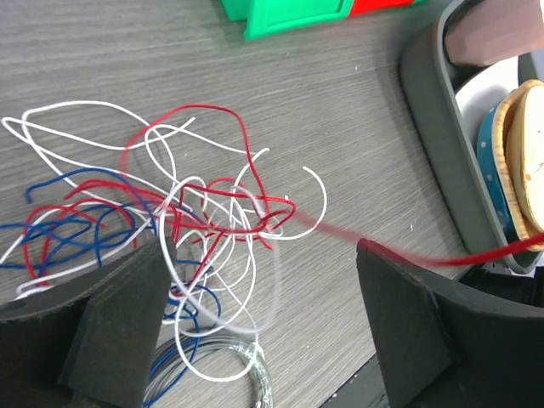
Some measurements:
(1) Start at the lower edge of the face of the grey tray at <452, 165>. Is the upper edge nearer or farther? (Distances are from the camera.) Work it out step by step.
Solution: Normal (right, down, forward): [-0.80, 0.53, -0.27]
Result: Nearer.
